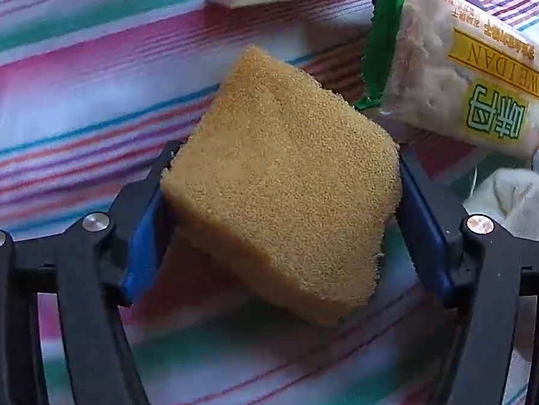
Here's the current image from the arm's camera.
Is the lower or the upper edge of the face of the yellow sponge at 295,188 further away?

upper

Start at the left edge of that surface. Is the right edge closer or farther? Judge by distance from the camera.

farther

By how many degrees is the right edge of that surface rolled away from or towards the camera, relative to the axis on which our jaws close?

6° away

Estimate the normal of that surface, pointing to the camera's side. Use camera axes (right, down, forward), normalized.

(0.08, -0.18, -0.98)

